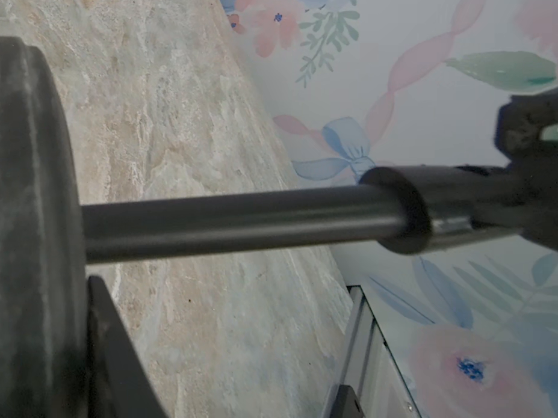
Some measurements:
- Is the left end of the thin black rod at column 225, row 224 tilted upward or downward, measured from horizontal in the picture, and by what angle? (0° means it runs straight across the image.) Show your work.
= Ends: left column 84, row 236; right column 405, row 209
Result: Downward by 5 deg.
